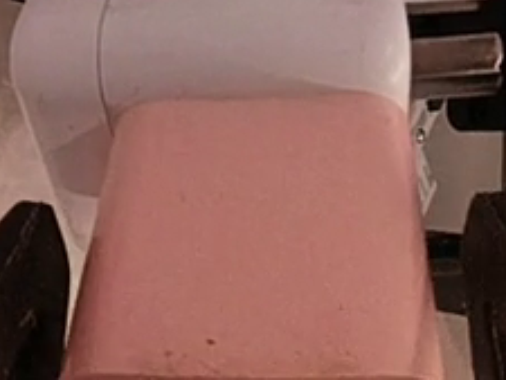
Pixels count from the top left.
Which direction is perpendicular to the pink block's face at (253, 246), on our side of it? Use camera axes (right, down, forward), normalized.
(-0.06, -0.60, -0.80)

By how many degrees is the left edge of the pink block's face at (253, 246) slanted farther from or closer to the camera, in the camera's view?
farther by 4 degrees

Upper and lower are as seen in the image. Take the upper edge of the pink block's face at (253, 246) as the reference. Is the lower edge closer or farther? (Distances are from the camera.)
closer

